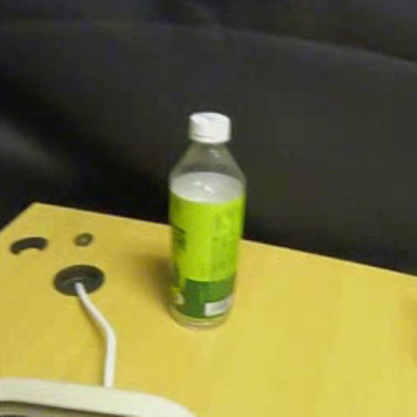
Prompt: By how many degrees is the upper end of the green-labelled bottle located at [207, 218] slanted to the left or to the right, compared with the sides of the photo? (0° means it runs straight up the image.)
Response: Right by 1 degree

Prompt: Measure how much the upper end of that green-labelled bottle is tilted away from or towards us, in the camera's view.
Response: Towards by 19 degrees

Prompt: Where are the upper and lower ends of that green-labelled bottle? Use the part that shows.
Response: [208, 112] and [202, 324]

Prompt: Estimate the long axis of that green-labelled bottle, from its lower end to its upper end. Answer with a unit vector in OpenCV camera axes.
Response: x=0.02, y=-0.96, z=-0.29

